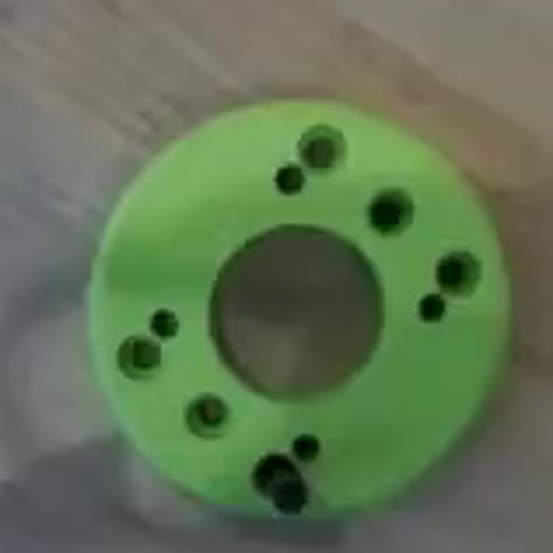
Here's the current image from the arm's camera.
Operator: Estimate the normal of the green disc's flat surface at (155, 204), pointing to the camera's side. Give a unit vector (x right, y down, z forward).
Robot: (0.02, 0.03, -1.00)
